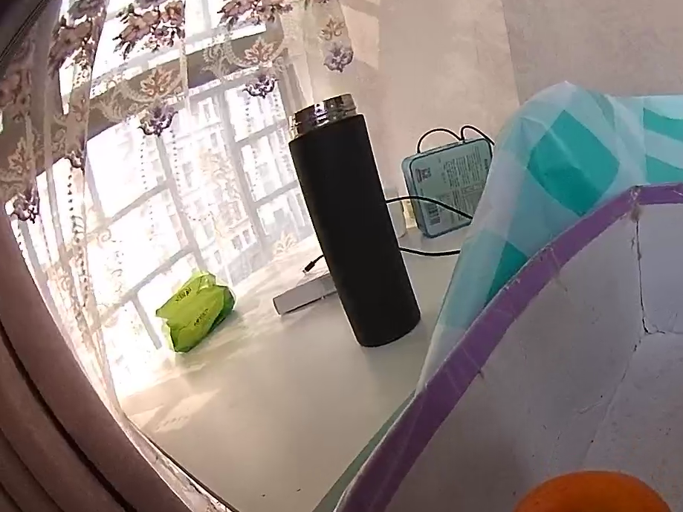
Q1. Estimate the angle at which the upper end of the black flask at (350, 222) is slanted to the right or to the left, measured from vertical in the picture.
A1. left by 18°

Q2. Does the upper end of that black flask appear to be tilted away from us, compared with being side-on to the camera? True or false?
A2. false

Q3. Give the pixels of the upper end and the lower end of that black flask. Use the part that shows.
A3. (316, 103) and (393, 340)

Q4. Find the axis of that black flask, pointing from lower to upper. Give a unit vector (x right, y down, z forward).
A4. [-0.37, -0.91, -0.20]

